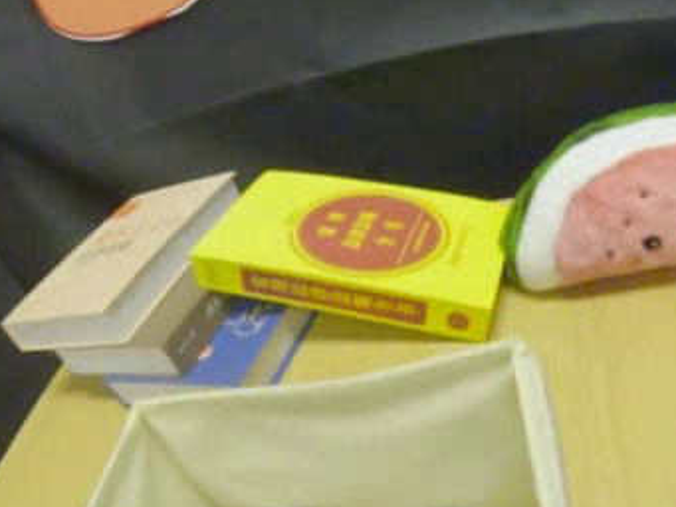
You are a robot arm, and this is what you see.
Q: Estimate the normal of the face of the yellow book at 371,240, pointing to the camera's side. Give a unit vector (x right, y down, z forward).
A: [-0.06, -0.76, -0.64]
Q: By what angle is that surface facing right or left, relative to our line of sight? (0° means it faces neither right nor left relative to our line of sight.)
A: left by 2 deg
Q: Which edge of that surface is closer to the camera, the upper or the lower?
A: the lower edge
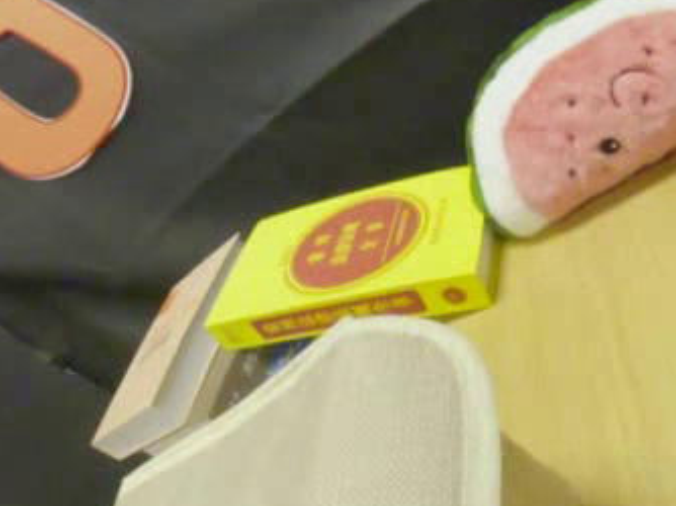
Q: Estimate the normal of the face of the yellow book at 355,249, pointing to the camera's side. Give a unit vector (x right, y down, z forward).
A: [-0.49, -0.67, -0.55]
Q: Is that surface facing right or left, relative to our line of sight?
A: left
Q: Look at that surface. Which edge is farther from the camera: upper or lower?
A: the upper edge
